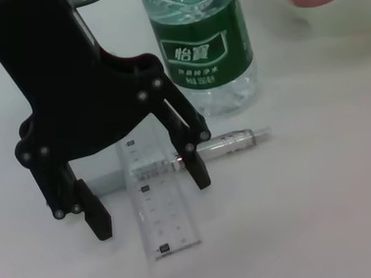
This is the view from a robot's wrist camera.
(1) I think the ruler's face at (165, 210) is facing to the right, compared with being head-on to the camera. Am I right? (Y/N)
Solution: N
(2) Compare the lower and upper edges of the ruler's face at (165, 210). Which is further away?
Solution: Upper.
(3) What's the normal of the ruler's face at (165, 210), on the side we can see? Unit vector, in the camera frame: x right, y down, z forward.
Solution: [-0.22, -0.67, -0.70]
